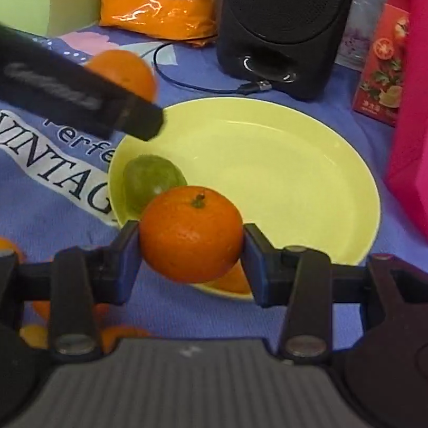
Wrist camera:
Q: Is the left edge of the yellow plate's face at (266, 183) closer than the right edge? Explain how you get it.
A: Normal (right, down, forward): x=0.12, y=-0.65, z=-0.75
Result: Yes.
